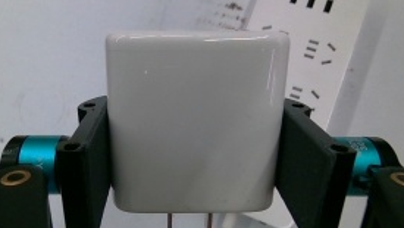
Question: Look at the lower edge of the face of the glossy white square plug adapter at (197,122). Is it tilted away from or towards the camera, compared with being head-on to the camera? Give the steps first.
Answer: Normal (right, down, forward): x=0.11, y=0.25, z=-0.96
Result: Away.

